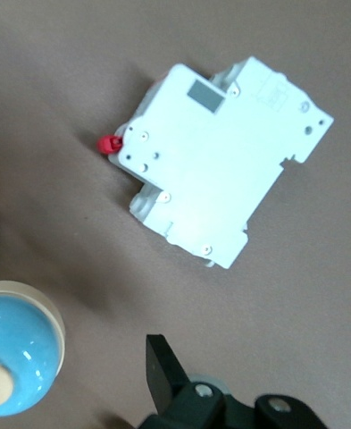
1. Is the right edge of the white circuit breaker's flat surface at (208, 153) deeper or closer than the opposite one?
deeper
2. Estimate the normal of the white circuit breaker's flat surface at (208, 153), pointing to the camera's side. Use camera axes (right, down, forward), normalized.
[0.29, 0.17, -0.94]
